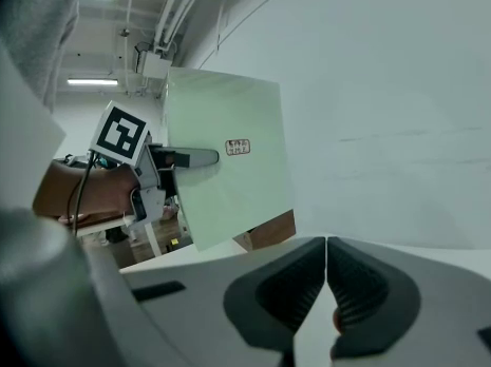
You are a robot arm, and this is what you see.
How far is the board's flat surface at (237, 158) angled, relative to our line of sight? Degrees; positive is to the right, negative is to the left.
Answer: 23
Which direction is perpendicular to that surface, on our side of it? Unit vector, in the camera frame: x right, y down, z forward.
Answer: [0.43, 0.13, -0.89]
